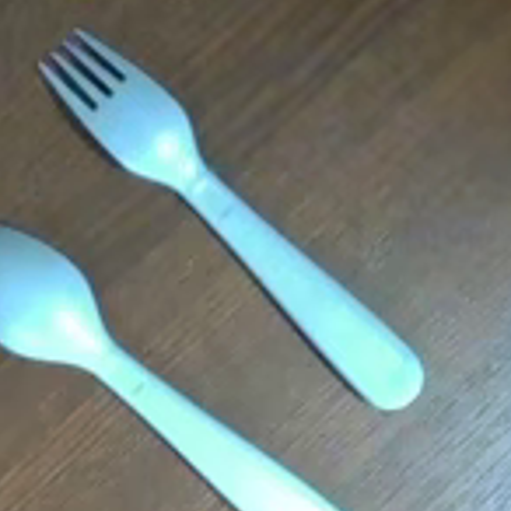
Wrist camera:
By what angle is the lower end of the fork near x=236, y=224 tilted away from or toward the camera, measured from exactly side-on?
8 degrees away from the camera

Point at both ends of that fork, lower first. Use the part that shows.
x=411, y=400 and x=58, y=45

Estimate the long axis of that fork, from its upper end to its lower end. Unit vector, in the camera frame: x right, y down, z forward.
x=0.70, y=0.70, z=0.16

